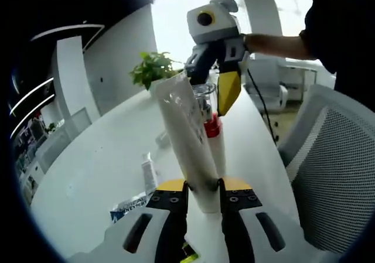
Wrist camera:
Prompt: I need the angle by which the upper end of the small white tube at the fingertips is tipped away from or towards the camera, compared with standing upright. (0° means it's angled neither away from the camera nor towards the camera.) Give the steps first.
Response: Ends: upper (171, 75); lower (213, 213)
Axis, lower to upper (right, down, forward): x=-0.25, y=-0.84, z=-0.49
Up: x=-0.23, y=-0.83, z=-0.51
Result: away by 1°

